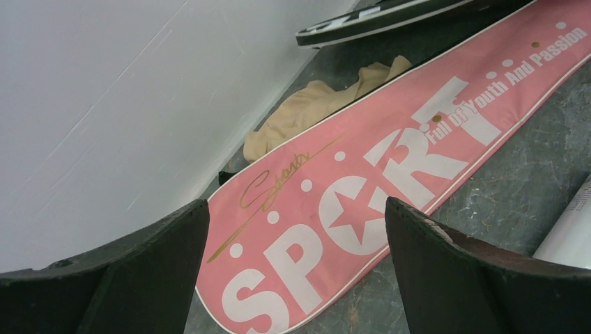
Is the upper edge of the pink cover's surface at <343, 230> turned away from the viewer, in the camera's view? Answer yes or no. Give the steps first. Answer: Normal (right, down, forward): x=-0.36, y=-0.33, z=-0.87
Result: yes
